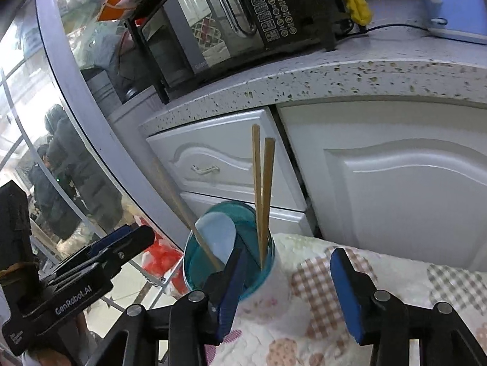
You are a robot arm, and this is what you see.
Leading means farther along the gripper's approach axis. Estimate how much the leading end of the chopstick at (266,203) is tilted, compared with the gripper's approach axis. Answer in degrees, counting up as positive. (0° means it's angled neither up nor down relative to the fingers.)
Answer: -71
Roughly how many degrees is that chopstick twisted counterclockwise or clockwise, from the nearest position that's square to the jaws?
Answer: Clockwise by 6 degrees.
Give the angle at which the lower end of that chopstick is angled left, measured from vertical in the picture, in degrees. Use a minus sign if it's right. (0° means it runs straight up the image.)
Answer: 3
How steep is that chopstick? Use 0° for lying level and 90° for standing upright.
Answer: 65 degrees.
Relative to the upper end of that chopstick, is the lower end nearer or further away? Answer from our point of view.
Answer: Further away.
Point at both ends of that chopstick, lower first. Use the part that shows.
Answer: (263,268) and (270,137)
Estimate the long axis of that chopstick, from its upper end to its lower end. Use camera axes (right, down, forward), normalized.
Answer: x=0.01, y=0.86, z=0.50
